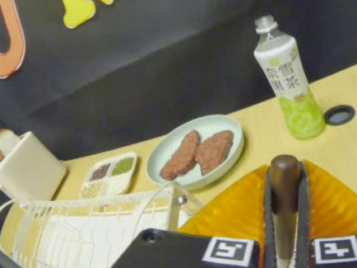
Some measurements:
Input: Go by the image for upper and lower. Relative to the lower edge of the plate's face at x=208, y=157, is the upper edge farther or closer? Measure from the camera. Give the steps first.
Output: Normal (right, down, forward): (-0.55, -0.72, -0.43)
Result: farther
